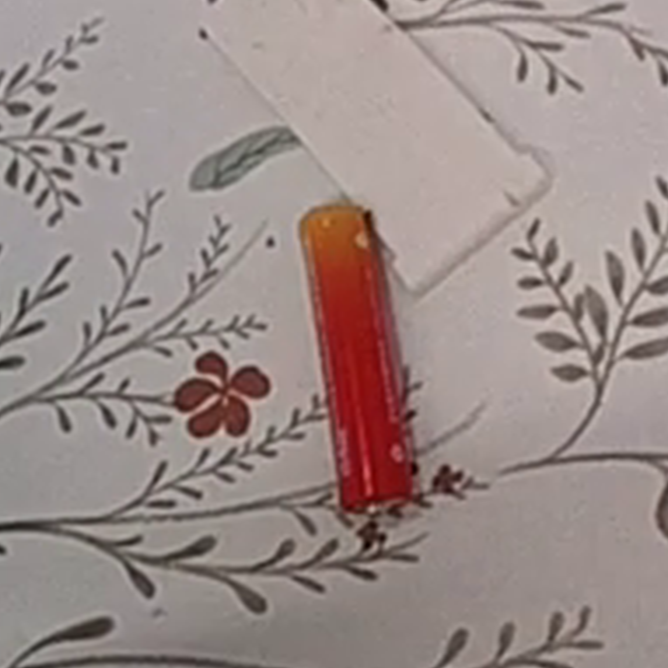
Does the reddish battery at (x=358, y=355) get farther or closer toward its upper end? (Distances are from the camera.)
Farther
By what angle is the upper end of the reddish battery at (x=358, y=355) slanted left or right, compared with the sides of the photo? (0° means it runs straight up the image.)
9° left
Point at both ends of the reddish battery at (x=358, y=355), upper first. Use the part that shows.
(x=330, y=205) and (x=379, y=507)
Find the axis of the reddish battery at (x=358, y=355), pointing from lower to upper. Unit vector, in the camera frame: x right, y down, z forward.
x=-0.15, y=-0.93, z=0.34
